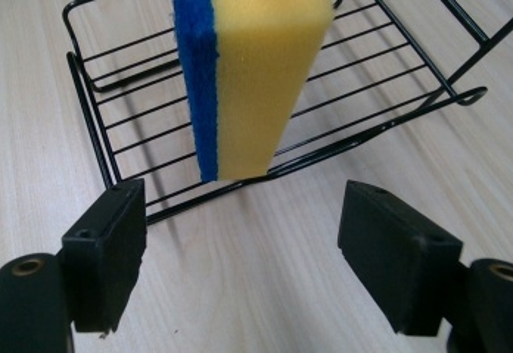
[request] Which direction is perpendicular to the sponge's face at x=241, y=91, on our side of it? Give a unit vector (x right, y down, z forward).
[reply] (0.12, 0.94, -0.33)
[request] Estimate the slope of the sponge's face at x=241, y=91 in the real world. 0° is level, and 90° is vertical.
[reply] 90 deg
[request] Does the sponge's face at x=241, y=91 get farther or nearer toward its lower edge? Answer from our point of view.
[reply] farther
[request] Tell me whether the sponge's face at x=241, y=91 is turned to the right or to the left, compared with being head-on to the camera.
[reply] right
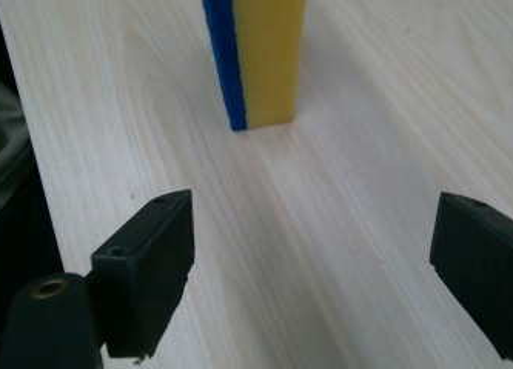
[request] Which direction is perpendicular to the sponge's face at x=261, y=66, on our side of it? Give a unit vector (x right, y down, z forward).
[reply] (0.17, 0.88, -0.43)
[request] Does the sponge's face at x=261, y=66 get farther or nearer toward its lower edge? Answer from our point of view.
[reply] farther
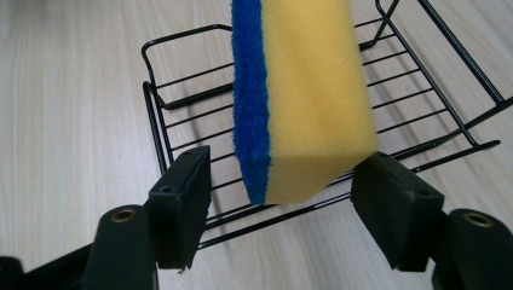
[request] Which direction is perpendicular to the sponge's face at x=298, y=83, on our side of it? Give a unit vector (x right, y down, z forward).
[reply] (-0.05, -0.31, -0.95)
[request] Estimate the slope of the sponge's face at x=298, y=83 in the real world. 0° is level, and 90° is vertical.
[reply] 3 deg
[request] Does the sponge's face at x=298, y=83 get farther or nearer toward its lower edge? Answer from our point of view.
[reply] nearer
